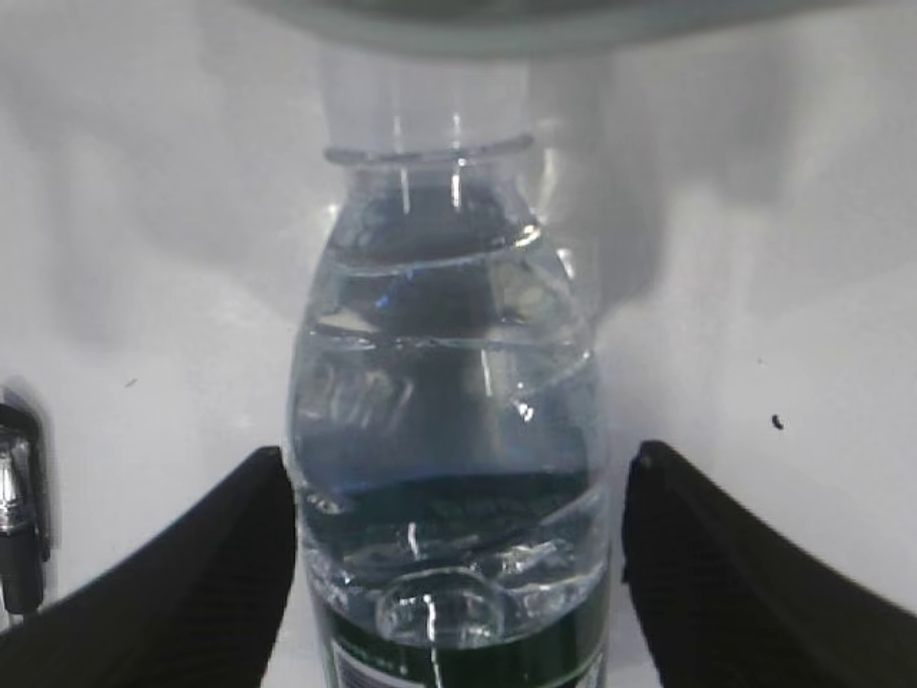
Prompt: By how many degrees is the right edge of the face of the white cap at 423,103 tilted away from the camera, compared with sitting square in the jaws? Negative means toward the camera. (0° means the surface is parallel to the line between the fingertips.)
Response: -10

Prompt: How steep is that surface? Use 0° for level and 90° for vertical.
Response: 1°.

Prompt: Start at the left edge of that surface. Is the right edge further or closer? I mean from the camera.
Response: Closer.

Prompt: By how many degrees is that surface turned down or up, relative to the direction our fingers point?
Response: 0°.

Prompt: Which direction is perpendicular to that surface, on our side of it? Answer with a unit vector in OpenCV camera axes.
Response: (-0.14, 0.44, -0.88)

